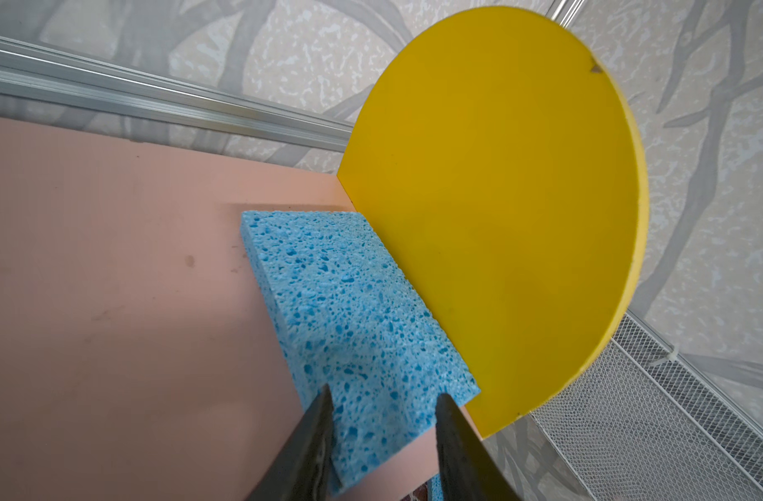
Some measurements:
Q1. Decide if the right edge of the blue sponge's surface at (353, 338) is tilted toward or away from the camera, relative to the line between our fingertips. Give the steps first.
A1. Normal (right, down, forward): [0.39, -0.69, -0.61]
Line between the fingertips: [1.00, 0.00, 0.01]
Result: Away.

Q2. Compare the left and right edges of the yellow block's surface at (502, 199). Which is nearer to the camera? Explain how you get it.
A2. Normal (right, down, forward): [-0.80, 0.01, -0.60]
Result: Right.

